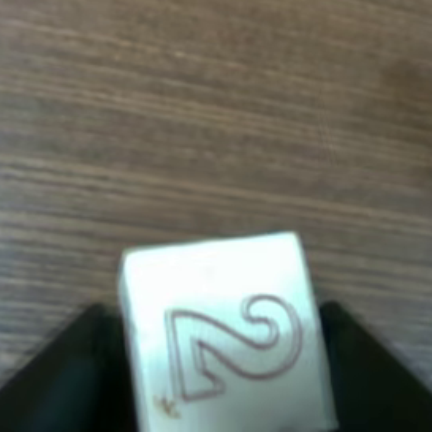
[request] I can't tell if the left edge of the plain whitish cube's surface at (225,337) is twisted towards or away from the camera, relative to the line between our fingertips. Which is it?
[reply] Towards the camera.
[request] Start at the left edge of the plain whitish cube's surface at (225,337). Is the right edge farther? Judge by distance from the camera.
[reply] Yes.
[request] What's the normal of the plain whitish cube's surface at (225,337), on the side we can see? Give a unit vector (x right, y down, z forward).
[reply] x=0.18, y=-0.23, z=-0.96
